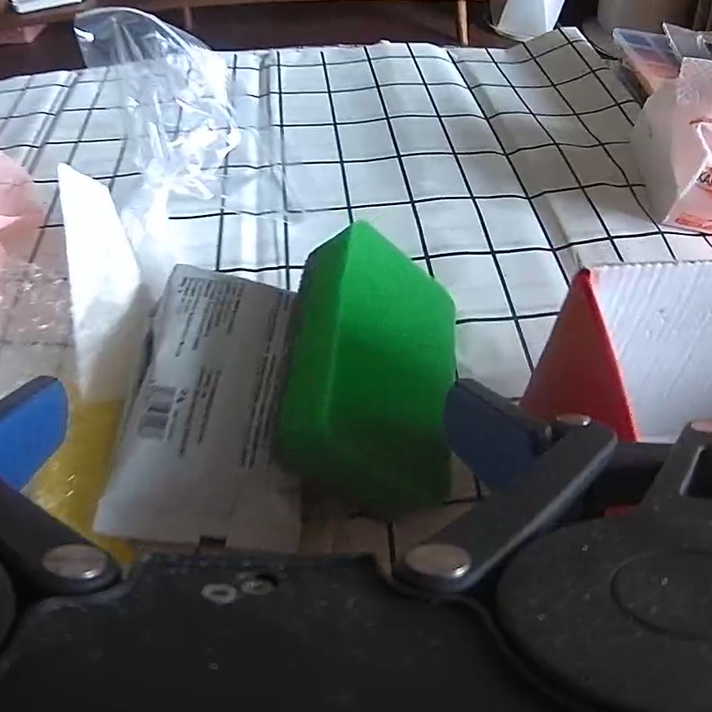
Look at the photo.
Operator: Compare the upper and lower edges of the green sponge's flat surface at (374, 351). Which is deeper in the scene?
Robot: Upper
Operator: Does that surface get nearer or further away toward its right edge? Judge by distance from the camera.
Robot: Further away
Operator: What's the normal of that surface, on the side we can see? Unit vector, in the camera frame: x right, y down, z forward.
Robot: x=0.66, y=-0.35, z=-0.66
